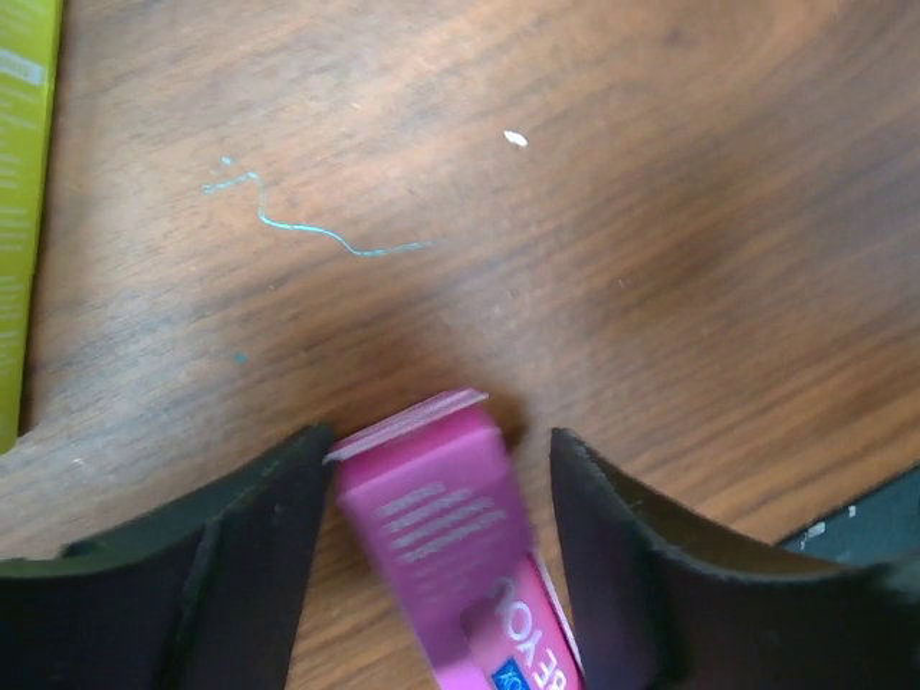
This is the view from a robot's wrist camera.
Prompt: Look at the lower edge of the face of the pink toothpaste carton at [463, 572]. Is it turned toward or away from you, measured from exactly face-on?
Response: Away from me.

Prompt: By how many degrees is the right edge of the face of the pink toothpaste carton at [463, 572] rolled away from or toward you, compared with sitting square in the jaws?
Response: Away from me by 12 degrees.

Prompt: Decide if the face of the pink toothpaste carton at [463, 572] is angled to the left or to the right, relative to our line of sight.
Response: To the right.

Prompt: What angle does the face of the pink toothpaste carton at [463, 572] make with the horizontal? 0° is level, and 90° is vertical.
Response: 1 degree.

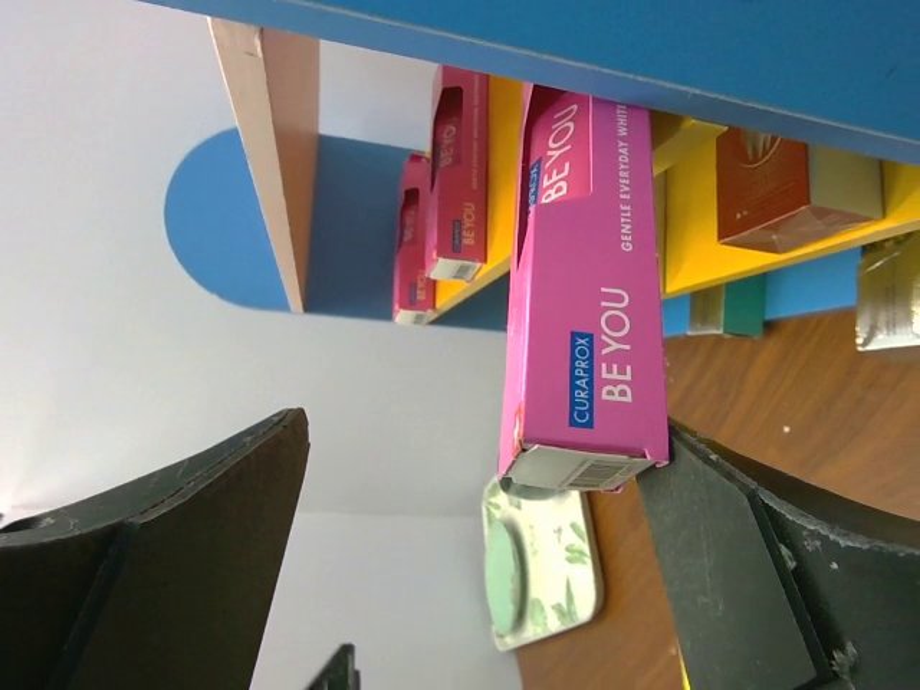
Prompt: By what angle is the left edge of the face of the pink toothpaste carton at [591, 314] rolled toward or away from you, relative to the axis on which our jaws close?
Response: Toward me by 4 degrees.

